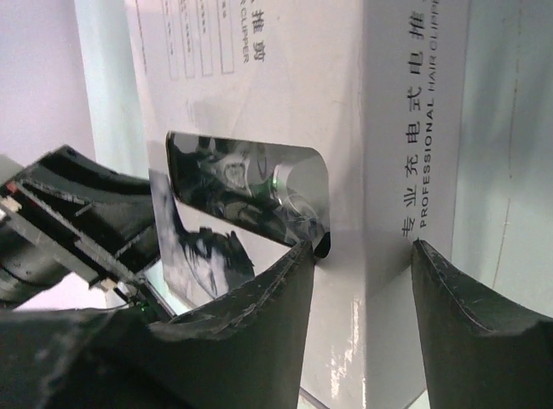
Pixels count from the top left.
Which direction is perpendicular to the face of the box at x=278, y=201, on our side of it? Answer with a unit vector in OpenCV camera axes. (-0.82, 0.18, -0.55)
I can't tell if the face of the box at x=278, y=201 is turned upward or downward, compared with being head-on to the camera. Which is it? down
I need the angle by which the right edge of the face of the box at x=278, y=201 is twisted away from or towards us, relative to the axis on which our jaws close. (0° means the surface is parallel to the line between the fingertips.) towards by 42°
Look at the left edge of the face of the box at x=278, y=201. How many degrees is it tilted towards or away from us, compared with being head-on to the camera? away by 56°
